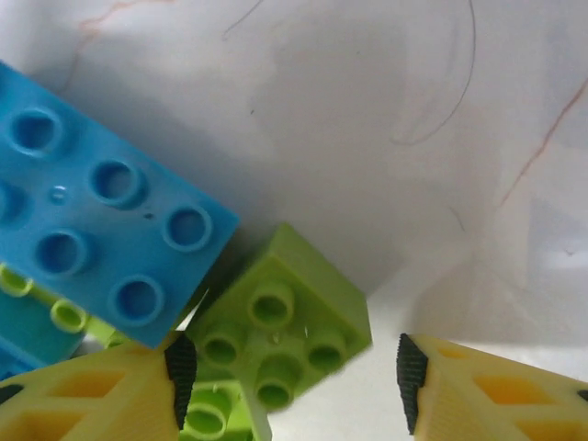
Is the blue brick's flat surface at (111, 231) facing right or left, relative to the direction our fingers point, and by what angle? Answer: right by 10°
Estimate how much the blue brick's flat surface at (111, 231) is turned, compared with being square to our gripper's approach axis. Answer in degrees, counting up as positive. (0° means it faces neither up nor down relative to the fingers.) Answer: 28
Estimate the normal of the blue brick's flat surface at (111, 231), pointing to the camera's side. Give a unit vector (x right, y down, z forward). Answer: x=0.15, y=-0.02, z=-0.99
